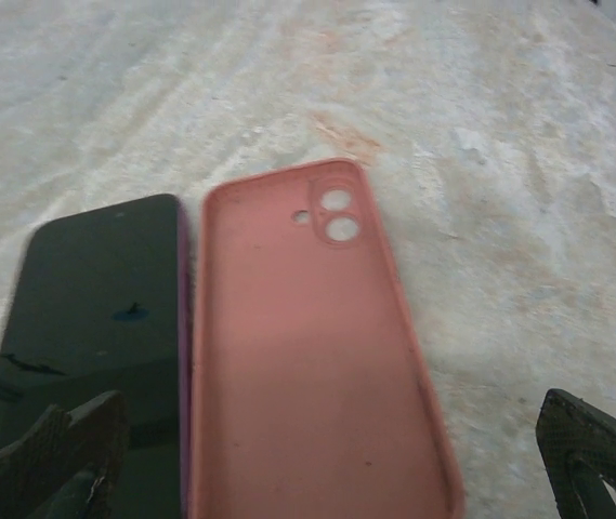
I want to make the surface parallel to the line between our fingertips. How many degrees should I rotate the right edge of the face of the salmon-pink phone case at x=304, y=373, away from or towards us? turn it away from us by 4°
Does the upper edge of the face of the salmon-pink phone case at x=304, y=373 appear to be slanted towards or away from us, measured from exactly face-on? away
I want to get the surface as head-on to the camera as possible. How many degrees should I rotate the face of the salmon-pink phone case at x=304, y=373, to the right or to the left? turn it right by 8°
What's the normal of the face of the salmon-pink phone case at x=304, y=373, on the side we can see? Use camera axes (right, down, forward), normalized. x=-0.13, y=-0.59, z=-0.80
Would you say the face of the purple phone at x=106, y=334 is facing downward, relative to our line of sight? no
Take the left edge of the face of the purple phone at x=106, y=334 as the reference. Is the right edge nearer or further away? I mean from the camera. nearer
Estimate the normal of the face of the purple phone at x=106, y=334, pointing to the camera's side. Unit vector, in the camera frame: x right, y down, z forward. x=-0.15, y=-0.58, z=-0.80
